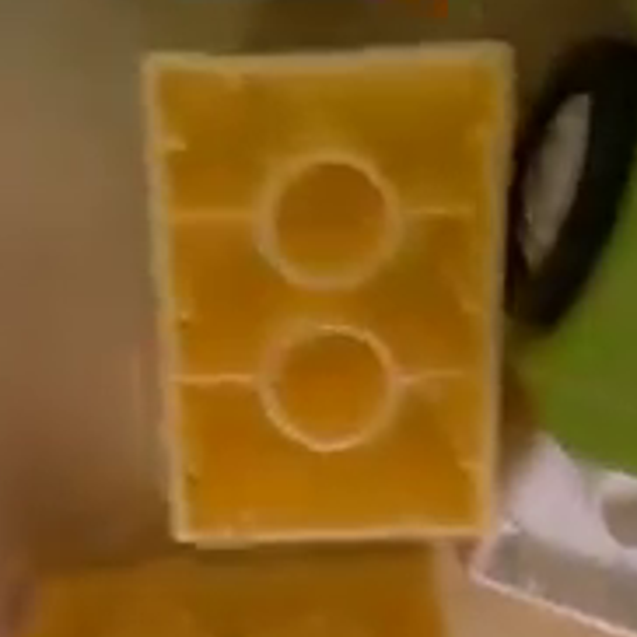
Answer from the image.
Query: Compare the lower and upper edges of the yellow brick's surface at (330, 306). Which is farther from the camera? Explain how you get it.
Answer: Normal (right, down, forward): [0.05, 0.29, -0.96]
Result: Lower.
